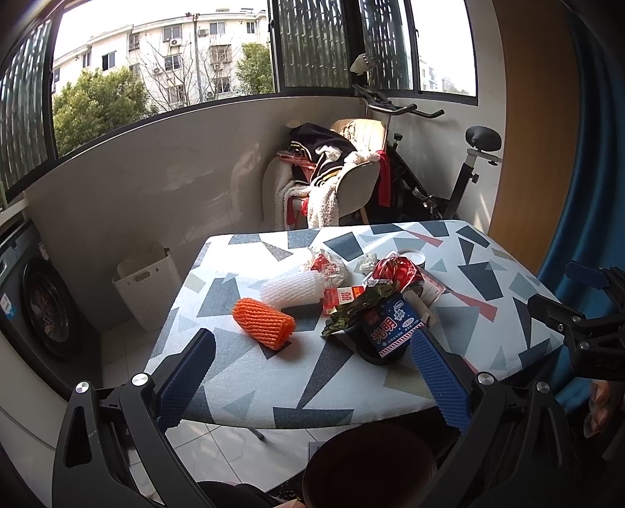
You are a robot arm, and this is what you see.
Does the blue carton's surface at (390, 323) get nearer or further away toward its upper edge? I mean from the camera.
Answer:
further away
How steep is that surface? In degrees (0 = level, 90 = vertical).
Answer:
32 degrees
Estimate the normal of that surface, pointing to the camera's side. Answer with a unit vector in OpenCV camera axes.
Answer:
x=-0.41, y=-0.47, z=-0.78
